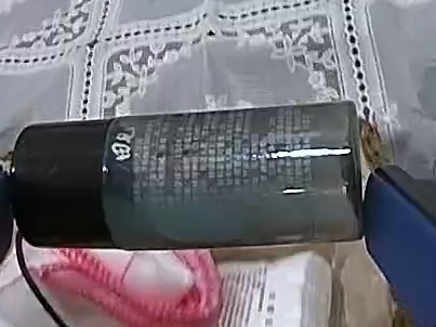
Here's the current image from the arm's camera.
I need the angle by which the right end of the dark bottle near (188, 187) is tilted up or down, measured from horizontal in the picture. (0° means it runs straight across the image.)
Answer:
Up by 5°
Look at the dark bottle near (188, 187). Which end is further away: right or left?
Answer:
Left
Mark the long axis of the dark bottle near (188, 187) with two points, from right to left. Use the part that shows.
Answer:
(363, 169) and (12, 198)
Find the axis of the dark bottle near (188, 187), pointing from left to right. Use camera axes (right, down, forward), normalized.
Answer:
(0.98, -0.09, -0.16)
